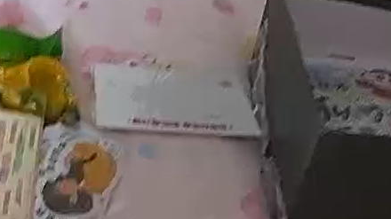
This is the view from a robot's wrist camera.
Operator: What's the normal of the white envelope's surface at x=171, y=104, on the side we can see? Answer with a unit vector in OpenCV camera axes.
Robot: (0.23, -0.77, -0.59)
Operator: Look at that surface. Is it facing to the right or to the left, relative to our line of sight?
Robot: right
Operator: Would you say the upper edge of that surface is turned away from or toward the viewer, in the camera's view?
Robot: away
